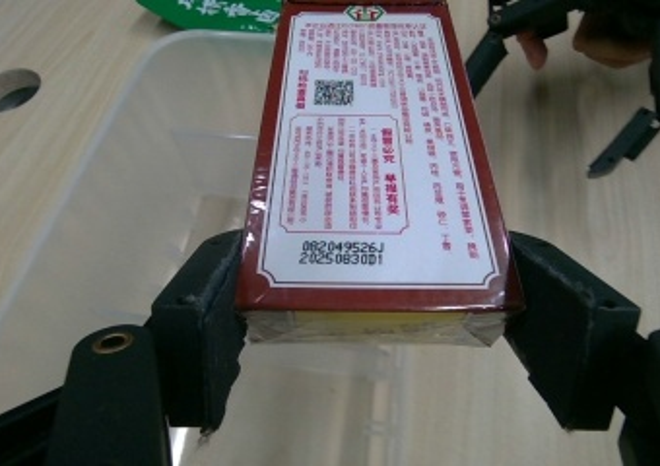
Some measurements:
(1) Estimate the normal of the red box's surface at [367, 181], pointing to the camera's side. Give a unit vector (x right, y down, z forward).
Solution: [-0.02, -0.52, -0.85]
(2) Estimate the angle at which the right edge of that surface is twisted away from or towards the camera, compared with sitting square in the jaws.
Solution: 0 deg
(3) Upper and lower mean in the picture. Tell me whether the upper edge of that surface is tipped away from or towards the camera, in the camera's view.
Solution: away
